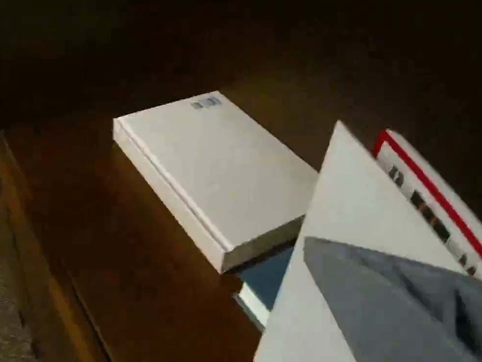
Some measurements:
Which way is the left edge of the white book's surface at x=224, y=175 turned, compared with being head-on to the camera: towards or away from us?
Towards
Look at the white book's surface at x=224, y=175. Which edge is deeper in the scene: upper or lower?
Upper
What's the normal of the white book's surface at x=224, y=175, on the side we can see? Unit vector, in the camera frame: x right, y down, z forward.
x=0.14, y=-0.74, z=-0.66
